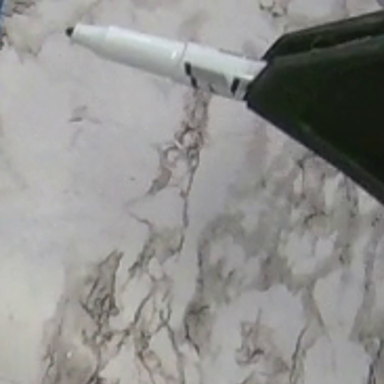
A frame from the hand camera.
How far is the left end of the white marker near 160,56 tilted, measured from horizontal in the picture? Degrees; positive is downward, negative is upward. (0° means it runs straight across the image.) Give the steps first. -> Ends: left 67,31; right 257,82
Result: -15
